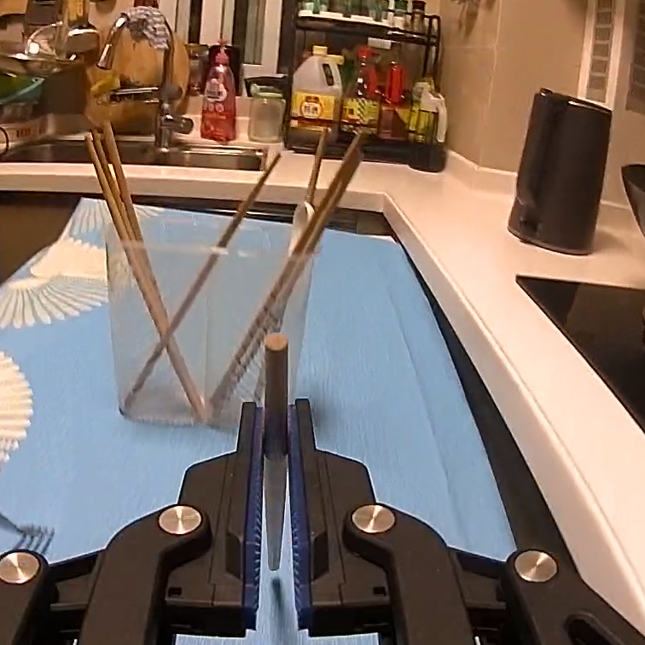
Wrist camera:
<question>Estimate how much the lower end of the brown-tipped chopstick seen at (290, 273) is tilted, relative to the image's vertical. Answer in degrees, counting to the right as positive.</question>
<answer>-29</answer>
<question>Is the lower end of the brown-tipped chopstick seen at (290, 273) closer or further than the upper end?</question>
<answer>Further</answer>
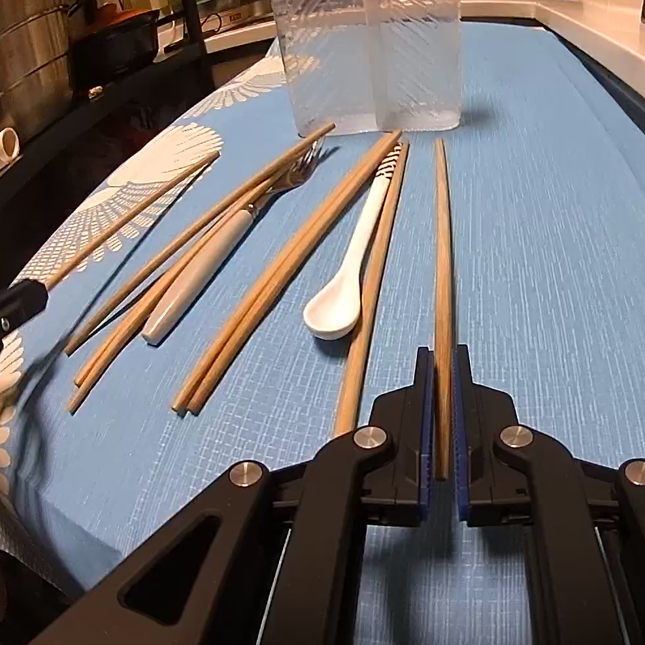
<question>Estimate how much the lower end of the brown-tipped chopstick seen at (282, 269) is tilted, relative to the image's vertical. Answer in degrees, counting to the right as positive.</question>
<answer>-37</answer>
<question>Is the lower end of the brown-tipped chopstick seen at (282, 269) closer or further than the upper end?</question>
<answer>Closer</answer>
